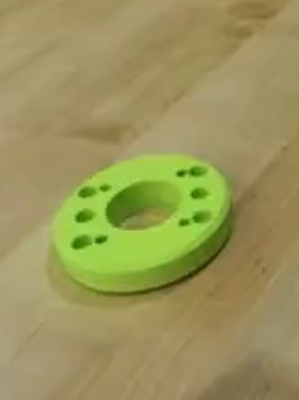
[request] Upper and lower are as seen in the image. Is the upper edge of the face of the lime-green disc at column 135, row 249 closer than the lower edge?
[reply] No
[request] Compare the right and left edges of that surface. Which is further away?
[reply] The left edge
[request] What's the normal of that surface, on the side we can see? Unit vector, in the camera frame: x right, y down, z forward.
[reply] x=-0.21, y=-0.72, z=-0.66
